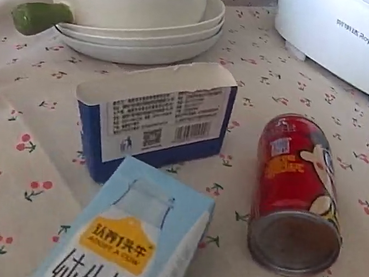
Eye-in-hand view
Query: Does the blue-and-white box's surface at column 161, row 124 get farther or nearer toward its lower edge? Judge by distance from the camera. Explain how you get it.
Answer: Normal (right, down, forward): (0.47, 0.61, -0.64)
Result: farther
